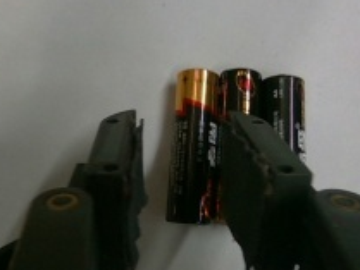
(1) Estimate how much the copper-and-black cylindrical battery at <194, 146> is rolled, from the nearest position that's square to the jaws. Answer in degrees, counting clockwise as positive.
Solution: 5
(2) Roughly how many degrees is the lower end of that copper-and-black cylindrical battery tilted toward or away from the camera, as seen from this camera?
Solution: 4 degrees toward the camera
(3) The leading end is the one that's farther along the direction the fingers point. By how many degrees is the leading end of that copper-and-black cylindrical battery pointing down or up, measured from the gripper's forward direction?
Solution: 66 degrees up
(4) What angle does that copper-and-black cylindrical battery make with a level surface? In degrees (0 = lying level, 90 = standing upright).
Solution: 7 degrees
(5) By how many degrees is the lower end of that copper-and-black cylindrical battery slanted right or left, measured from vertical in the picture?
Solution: 4 degrees left
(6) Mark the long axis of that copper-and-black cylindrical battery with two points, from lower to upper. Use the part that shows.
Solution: <189, 223> and <200, 69>
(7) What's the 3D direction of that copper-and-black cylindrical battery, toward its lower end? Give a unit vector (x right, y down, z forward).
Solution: [-0.07, 0.99, -0.09]
